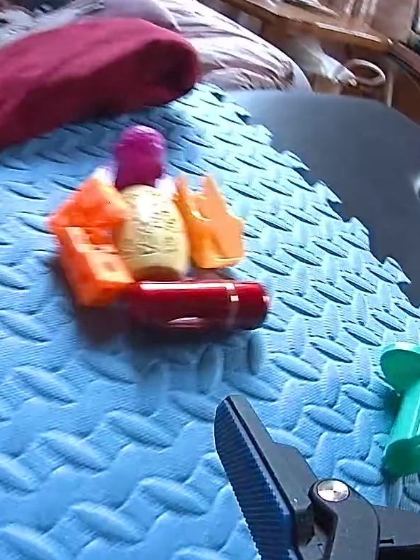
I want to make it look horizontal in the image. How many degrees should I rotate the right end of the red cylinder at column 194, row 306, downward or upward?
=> turn it up by 2°
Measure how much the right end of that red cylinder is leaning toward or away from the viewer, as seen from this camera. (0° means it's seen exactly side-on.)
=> away by 17°
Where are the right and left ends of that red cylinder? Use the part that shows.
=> column 269, row 308 and column 119, row 303
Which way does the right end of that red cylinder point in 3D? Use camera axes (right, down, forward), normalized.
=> (0.95, 0.04, 0.32)
